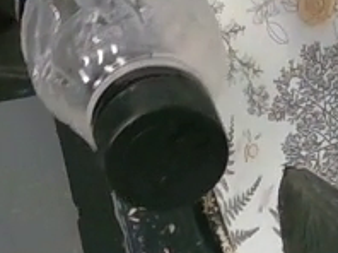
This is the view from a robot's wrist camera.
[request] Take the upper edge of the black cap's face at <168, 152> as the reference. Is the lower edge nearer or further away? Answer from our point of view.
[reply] further away
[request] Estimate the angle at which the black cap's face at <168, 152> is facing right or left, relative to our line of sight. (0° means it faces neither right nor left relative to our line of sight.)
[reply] right by 8 degrees
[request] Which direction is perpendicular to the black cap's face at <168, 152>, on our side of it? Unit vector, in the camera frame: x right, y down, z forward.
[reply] x=0.12, y=0.46, z=-0.88
